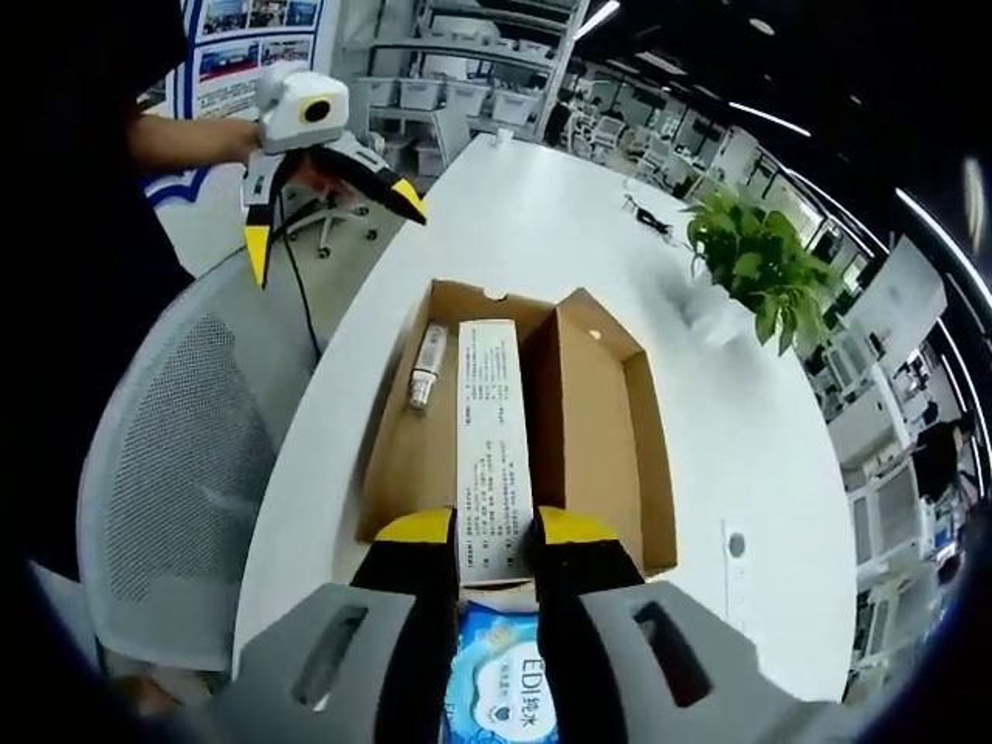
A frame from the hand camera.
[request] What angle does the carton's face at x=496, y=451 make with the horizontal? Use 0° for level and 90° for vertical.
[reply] 10 degrees.
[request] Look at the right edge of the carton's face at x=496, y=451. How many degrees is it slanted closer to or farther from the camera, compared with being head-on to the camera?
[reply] Farther by 3 degrees.
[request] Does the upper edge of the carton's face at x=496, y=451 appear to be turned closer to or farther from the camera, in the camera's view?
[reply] Farther.
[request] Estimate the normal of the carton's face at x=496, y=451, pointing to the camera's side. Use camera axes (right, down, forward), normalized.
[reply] (0.05, -0.56, -0.82)
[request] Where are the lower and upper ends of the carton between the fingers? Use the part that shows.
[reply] x=496, y=588 and x=489, y=319
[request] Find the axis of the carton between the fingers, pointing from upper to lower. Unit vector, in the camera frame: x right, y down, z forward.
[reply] (0.02, 0.82, -0.57)
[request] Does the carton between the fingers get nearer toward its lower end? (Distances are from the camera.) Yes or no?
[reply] Yes.
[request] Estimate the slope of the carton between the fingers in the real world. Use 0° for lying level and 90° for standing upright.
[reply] 2 degrees.
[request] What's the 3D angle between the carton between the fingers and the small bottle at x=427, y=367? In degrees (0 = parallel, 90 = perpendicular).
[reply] 10 degrees.
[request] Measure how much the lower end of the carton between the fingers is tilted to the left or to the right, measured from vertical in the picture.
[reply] Right by 1 degree.
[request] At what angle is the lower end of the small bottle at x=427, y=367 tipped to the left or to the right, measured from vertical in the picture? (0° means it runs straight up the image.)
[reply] Left by 17 degrees.
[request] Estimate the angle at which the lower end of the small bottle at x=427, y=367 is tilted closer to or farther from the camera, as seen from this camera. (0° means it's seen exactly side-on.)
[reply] Closer by 32 degrees.
